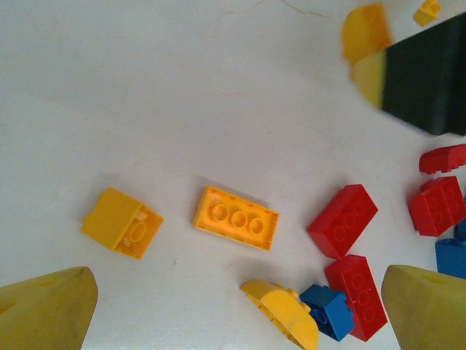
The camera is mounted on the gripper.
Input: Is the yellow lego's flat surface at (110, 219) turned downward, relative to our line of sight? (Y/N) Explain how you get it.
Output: Normal (right, down, forward): (-0.26, -0.43, -0.86)
Result: N
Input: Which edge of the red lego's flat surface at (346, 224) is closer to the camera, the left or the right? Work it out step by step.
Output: Normal (right, down, forward): (0.39, -0.13, -0.91)
Result: the left edge
